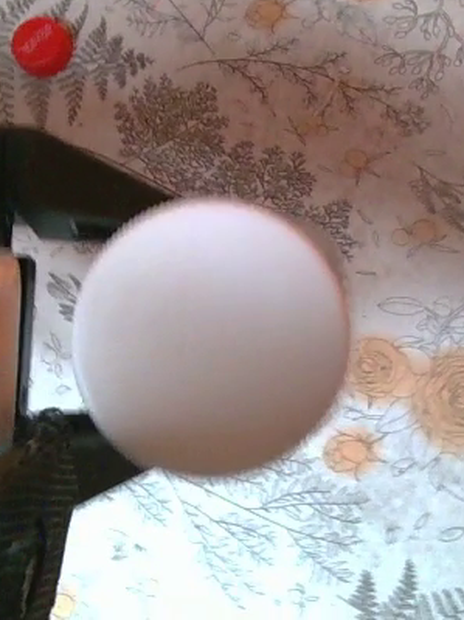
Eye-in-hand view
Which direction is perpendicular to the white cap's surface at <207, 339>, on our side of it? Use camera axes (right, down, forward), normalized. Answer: (0.04, -0.01, -1.00)
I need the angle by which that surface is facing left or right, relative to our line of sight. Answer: 0°
